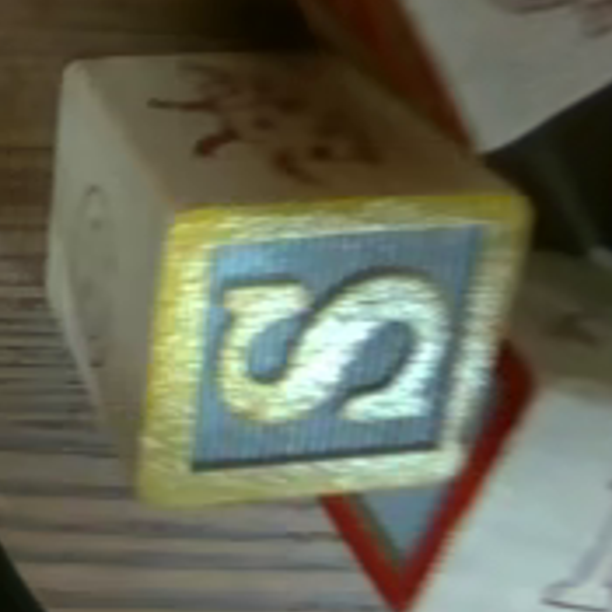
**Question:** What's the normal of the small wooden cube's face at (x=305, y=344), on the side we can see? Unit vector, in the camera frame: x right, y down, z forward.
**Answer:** x=0.39, y=0.54, z=-0.75

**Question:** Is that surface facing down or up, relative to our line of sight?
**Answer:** down

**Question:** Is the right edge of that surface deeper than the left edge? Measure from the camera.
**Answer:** yes

